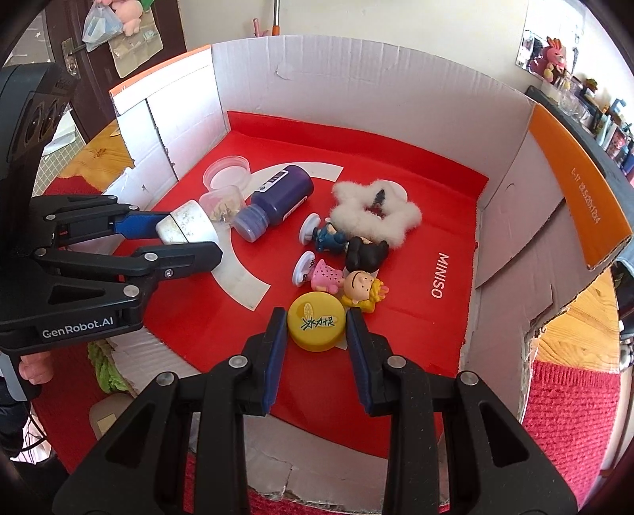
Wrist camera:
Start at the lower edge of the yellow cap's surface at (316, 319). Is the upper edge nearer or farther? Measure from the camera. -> farther
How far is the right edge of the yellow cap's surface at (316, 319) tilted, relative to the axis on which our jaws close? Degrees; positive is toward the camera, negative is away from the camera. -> 4
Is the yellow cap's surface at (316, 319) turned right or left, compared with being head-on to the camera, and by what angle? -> left by 4 degrees
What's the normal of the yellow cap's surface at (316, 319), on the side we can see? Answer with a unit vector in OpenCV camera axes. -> [-0.06, -0.53, -0.85]
